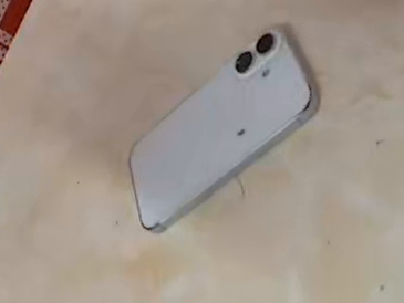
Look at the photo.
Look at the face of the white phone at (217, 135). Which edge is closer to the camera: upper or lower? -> Lower.
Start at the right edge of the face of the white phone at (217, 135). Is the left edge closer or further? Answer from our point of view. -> Further.
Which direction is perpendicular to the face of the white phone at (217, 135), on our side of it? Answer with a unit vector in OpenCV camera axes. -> (-0.68, -0.37, -0.64)
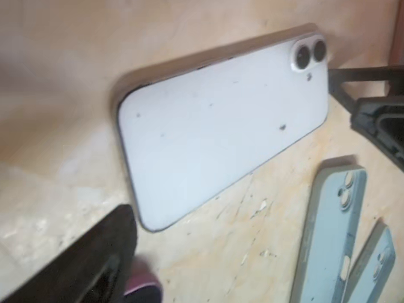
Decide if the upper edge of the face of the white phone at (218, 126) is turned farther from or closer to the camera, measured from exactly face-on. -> Closer.
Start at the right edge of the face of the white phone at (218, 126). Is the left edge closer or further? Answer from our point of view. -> Closer.
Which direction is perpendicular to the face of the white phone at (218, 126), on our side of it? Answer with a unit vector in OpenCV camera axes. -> (0.49, 0.39, -0.78)
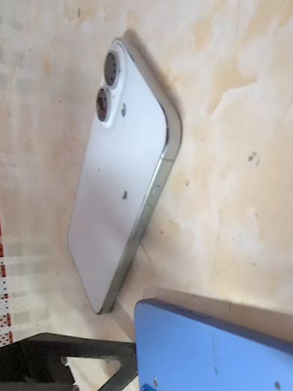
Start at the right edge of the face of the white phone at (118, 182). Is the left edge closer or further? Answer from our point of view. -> Further.
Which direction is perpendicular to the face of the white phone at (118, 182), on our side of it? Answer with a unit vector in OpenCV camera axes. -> (-0.87, 0.00, -0.49)
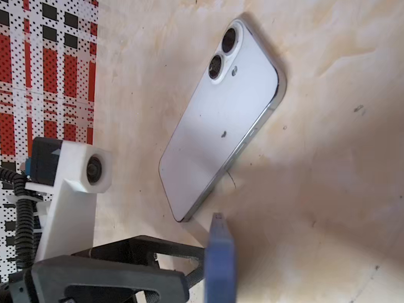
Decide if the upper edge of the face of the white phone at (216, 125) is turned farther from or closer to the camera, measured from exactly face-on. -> Farther.
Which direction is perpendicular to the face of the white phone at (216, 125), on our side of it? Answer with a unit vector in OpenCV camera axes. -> (-0.80, -0.10, -0.59)
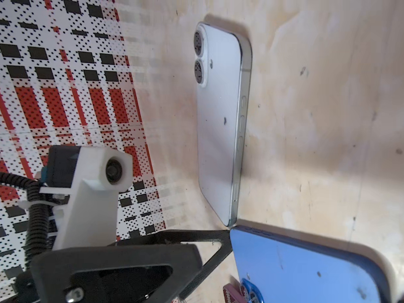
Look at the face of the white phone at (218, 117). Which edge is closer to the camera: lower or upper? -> Upper.
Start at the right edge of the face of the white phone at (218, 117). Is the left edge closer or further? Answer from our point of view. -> Further.
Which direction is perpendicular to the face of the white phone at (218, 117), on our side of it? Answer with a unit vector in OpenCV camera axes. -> (-0.92, 0.18, -0.36)
